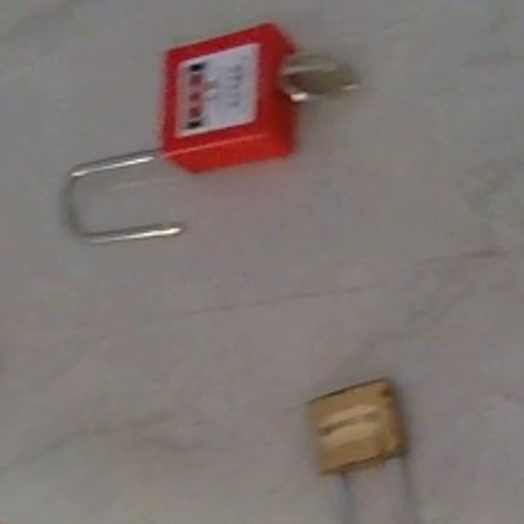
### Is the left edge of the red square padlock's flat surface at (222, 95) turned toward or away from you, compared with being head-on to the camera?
Away.

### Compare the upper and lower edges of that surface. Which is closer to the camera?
The lower edge.

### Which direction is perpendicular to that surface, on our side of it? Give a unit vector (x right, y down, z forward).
[-0.47, -0.25, -0.85]

